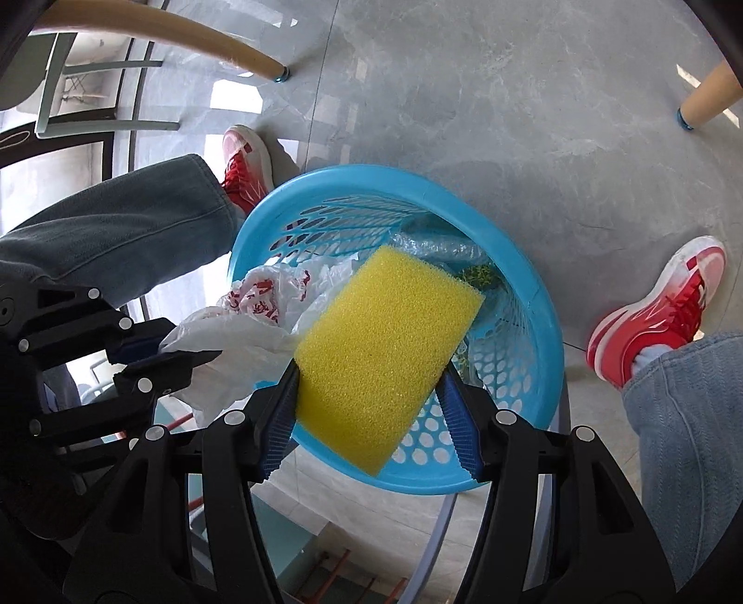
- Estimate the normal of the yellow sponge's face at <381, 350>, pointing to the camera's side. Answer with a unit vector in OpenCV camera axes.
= x=-0.09, y=-0.45, z=-0.89
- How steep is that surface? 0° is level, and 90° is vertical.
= 52 deg
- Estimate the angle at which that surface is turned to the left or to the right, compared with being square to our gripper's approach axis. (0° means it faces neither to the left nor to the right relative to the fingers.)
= 7 deg left
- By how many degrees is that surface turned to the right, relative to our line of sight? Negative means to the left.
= -3
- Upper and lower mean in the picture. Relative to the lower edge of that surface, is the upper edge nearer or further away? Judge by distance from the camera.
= Further away
